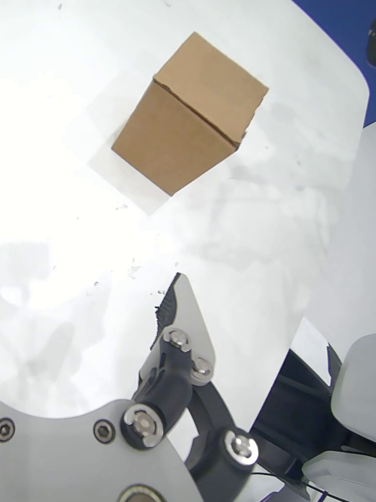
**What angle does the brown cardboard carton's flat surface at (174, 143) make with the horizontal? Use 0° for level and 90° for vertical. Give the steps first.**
Normal (right, down, forward): [-0.37, 0.77, -0.52]
Up: [0.62, -0.20, -0.76]
Result: 90 degrees

